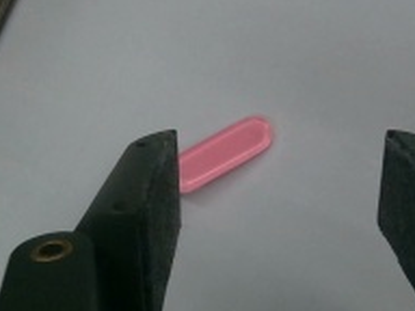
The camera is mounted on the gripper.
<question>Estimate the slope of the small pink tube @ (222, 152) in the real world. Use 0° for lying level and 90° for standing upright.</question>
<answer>6°</answer>
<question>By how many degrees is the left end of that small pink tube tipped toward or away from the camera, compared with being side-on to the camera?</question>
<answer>Away by 2°</answer>
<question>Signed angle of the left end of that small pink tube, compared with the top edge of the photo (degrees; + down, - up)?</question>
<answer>30</answer>
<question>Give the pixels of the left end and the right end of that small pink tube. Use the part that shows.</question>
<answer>(174, 180) and (270, 125)</answer>
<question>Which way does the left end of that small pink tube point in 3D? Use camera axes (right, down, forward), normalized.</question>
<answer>(-0.87, 0.50, 0.07)</answer>
